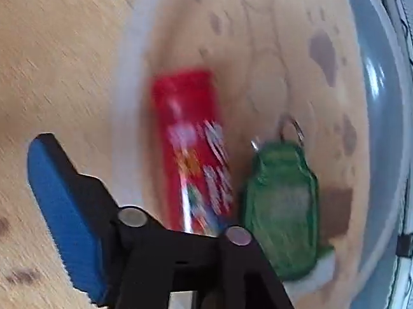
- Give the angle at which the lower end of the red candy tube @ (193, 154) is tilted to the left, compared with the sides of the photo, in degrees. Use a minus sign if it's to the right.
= -8
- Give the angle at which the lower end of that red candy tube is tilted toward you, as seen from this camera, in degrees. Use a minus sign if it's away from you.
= -3
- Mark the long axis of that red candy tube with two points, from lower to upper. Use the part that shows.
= (201, 238) and (177, 71)
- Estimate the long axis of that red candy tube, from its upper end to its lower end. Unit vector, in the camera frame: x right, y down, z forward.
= x=0.20, y=0.98, z=0.05
